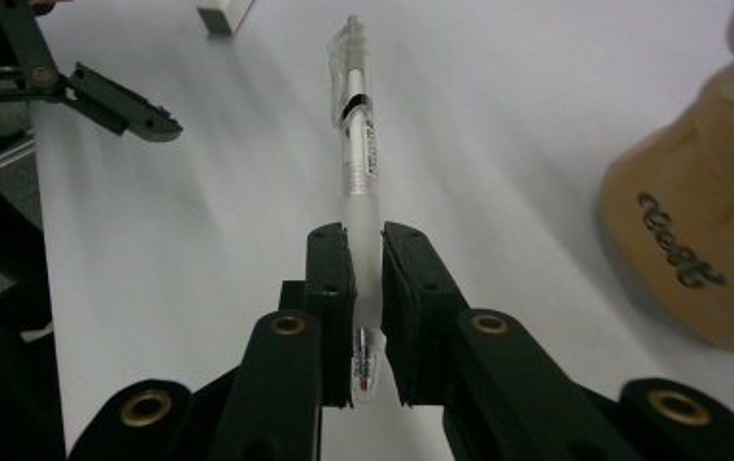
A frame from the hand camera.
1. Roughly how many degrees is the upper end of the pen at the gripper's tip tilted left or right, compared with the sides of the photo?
Left by 4°
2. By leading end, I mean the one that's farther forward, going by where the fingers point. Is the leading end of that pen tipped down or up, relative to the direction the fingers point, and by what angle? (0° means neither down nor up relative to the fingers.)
Up by 44°
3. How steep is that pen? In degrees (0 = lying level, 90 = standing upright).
2°
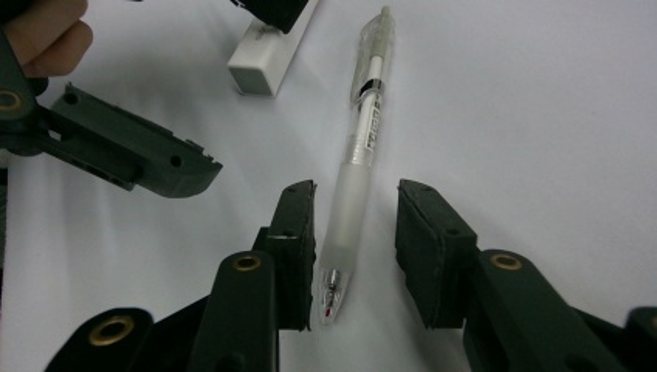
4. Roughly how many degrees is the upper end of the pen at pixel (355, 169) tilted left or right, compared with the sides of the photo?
Right by 10°
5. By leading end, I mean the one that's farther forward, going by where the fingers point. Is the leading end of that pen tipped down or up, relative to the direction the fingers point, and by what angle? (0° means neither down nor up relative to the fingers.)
Up by 49°
